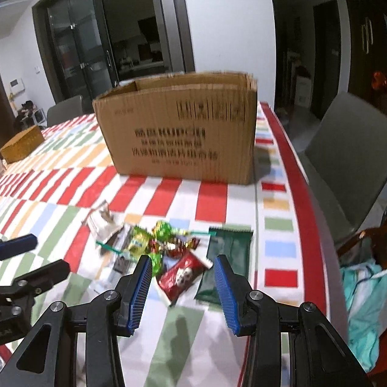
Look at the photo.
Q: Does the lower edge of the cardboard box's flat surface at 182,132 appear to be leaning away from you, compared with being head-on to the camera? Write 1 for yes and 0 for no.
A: 1
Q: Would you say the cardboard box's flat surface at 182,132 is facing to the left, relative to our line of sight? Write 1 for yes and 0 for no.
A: 1
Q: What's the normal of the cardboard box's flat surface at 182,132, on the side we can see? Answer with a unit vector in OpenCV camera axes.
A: [-0.24, 0.71, -0.66]
